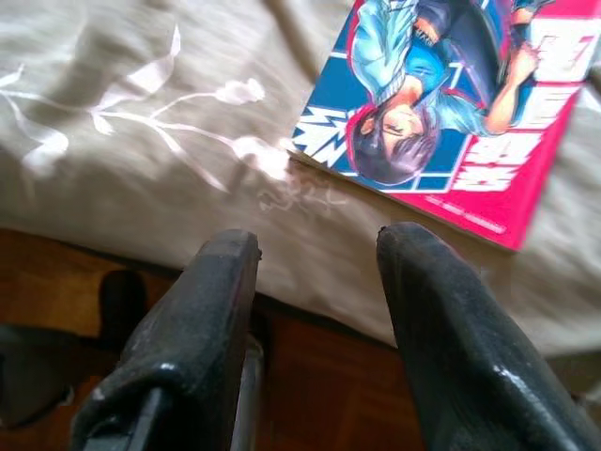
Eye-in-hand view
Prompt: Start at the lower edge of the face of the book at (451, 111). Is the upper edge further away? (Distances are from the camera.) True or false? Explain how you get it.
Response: Normal (right, down, forward): x=0.01, y=-0.10, z=-1.00
Result: true

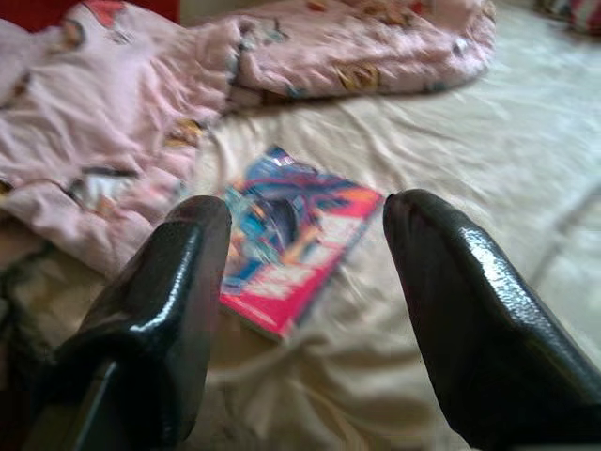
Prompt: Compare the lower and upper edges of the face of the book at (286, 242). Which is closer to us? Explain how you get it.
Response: Normal (right, down, forward): x=0.09, y=-0.72, z=-0.69
Result: lower

